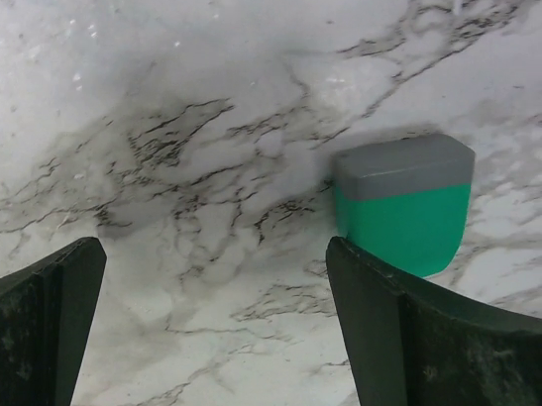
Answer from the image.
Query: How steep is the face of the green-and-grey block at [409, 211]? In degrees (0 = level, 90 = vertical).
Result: 4 degrees.
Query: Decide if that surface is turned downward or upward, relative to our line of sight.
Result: Downward.
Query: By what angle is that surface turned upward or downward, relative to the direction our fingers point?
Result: 26 degrees upward.
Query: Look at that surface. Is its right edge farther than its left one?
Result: Yes.
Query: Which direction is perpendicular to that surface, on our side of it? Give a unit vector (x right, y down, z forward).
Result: x=0.17, y=0.41, z=-0.90
